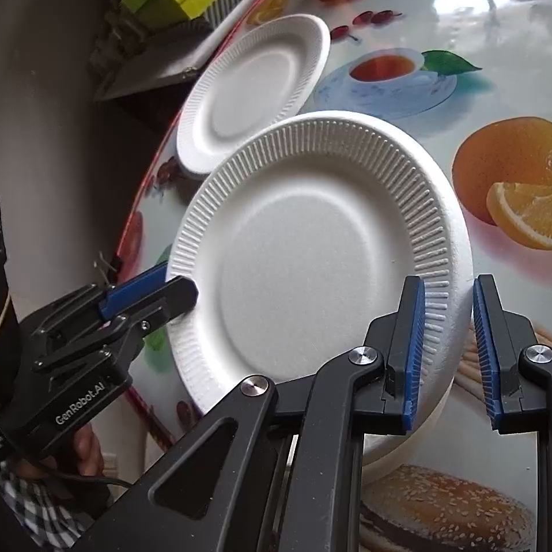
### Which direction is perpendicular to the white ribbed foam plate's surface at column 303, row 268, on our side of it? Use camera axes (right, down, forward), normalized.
(-0.63, -0.17, -0.75)

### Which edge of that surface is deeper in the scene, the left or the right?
Left.

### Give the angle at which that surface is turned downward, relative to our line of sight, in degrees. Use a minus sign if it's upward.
-13

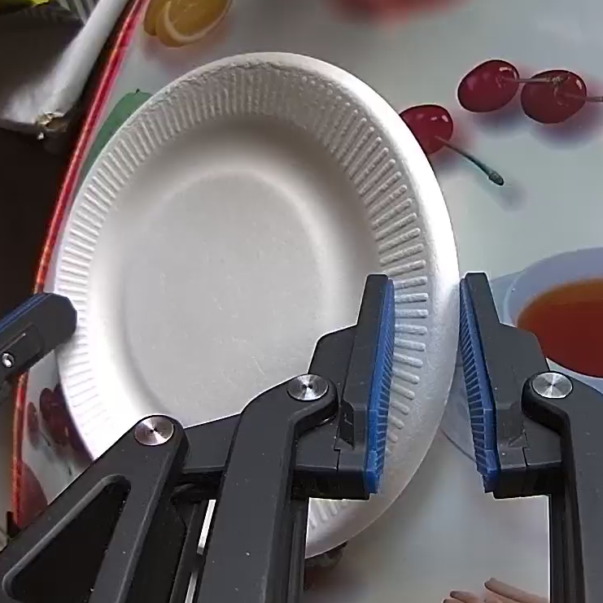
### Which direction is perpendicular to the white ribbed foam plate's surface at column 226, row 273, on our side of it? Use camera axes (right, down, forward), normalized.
(-0.56, -0.07, -0.83)

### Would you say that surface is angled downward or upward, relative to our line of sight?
Up.

